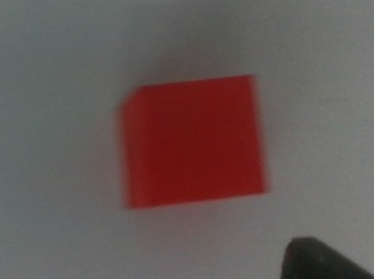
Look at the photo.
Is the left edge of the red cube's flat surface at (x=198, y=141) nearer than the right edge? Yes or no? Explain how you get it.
Normal (right, down, forward): (0.20, -0.03, -0.98)
Result: yes

